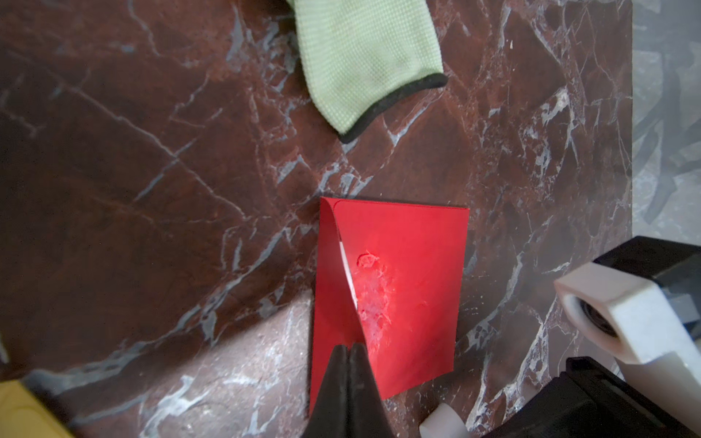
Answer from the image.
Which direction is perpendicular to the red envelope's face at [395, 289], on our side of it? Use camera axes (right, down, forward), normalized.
x=0.49, y=0.10, z=-0.87
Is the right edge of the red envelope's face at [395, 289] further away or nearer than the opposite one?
further away
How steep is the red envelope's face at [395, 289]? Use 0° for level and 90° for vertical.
1°
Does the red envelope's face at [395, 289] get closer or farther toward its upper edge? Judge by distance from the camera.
closer
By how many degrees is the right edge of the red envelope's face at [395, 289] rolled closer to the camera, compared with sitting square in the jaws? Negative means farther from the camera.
-29
